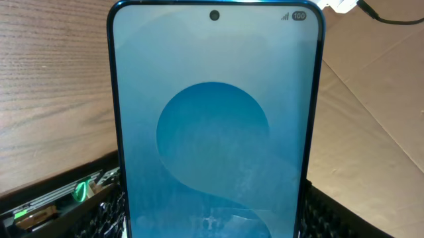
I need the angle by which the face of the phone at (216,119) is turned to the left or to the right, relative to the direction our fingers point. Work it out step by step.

Normal (right, down, forward): x=-0.05, y=0.23, z=-0.97
Fingers: x=0.01, y=-0.44, z=0.90
Result: left by 2°

